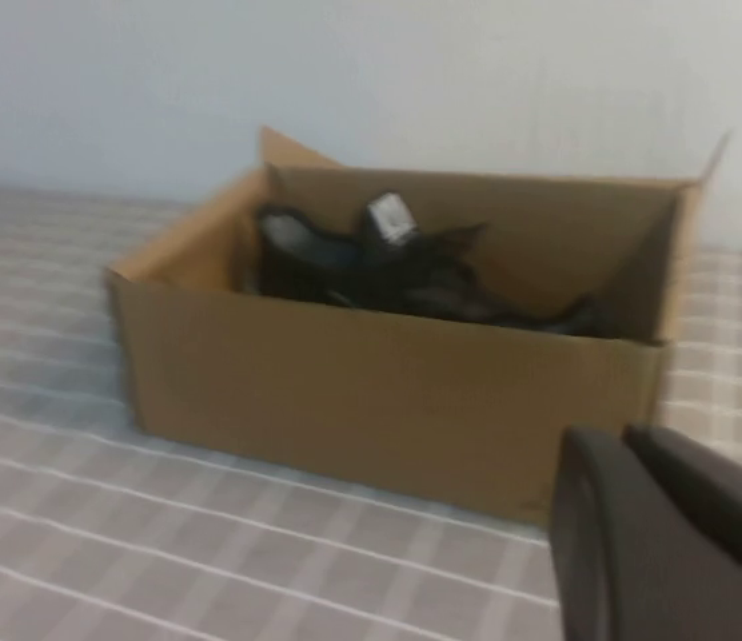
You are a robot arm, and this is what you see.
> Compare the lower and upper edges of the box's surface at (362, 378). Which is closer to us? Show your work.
Normal (right, down, forward): (-0.35, 0.48, -0.80)
Result: Upper.
